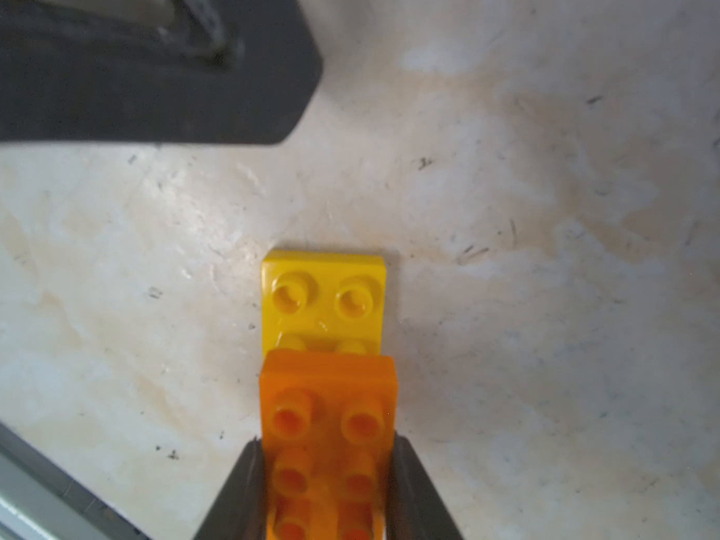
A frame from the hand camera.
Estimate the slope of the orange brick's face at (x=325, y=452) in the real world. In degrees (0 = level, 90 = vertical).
5°.
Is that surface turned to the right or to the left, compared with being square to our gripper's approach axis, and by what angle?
0°.
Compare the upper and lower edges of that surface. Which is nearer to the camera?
The upper edge.
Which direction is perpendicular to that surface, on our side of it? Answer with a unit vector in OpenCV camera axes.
[0.07, 0.27, -0.96]
